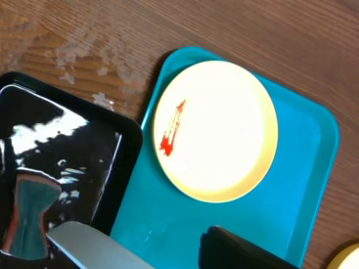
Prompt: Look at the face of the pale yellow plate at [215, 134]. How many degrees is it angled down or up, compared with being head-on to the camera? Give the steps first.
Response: Normal (right, down, forward): (0.55, 0.02, -0.84)
Result: 2° down.

